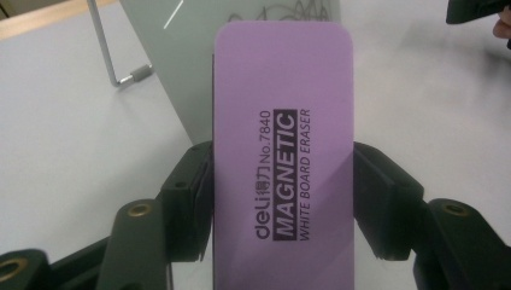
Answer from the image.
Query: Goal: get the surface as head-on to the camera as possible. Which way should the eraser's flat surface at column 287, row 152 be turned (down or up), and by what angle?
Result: turn it down by 1 deg
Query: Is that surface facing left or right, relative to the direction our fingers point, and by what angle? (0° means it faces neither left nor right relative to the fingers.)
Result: right by 4 deg
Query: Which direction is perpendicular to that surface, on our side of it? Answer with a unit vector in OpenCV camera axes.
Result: [0.06, -0.05, -1.00]
